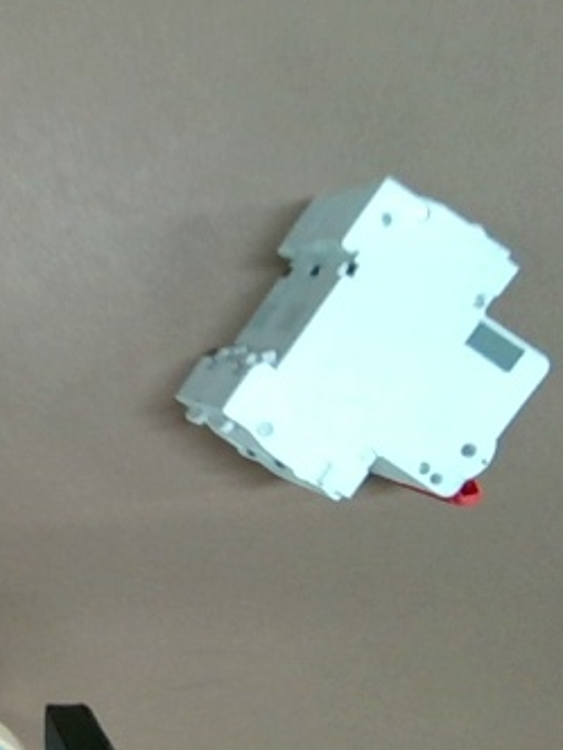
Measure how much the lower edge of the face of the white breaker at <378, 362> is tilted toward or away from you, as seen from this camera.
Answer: away from me by 5 degrees
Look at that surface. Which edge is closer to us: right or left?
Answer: the left edge
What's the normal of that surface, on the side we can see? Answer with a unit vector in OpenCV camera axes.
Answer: (0.44, 0.08, -0.89)
